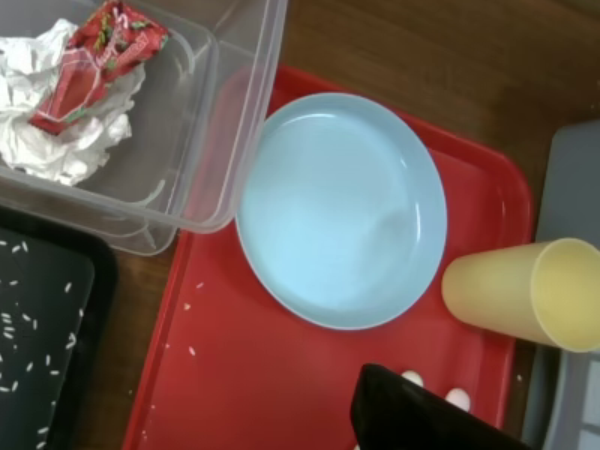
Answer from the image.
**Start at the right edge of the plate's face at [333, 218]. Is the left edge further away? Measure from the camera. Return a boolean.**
False

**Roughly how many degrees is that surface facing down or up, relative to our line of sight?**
Up by 8°.

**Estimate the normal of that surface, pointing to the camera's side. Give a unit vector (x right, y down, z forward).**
x=0.50, y=-0.10, z=-0.86

